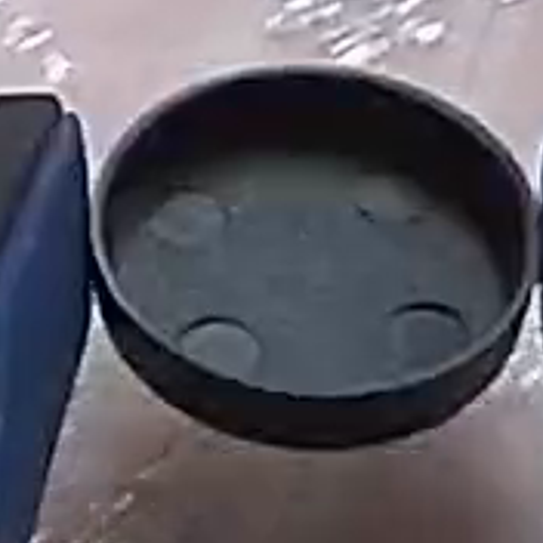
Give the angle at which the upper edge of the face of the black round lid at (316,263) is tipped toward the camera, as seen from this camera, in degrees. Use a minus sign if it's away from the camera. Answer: 0
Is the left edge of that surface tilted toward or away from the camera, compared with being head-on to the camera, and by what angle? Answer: Toward by 4 deg
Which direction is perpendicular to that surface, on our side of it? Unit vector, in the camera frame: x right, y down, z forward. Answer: (0.06, 0.00, -1.00)
